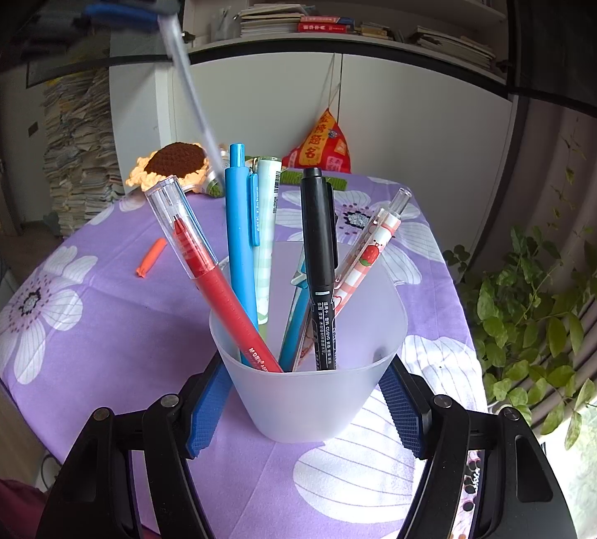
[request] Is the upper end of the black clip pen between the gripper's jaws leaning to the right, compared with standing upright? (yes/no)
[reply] no
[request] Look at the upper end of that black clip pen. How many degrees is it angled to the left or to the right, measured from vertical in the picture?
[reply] 3° left
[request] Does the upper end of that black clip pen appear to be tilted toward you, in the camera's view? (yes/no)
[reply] yes
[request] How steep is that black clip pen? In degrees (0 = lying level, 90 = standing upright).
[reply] 61°
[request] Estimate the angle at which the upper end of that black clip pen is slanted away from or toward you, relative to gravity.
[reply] 28° away
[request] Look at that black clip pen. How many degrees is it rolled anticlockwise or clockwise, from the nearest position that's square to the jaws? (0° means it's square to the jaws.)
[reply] 3° anticlockwise
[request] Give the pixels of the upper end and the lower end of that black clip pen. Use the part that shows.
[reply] (315, 167) and (324, 369)
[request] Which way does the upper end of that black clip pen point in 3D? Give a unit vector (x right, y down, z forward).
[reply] x=-0.06, y=-0.98, z=-0.16
